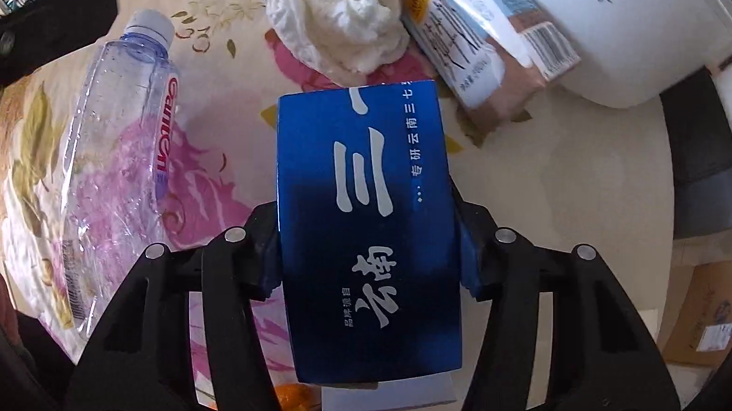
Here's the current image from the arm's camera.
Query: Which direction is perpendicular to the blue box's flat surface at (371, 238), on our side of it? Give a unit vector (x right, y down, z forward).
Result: [-0.04, 0.00, -1.00]
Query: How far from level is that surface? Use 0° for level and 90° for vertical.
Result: 4°
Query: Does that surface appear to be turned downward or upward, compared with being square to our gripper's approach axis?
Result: Up
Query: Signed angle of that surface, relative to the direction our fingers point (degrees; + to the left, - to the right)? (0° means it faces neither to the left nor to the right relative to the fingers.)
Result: 2
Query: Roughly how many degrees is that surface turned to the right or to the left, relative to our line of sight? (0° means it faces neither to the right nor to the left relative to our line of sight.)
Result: Left by 2°
